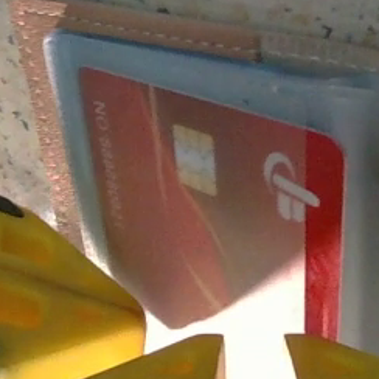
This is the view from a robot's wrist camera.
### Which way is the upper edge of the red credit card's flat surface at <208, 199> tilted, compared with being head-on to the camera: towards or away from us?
towards us

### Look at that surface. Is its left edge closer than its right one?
nope

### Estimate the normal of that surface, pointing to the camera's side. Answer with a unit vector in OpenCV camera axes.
[-0.69, 0.42, -0.59]

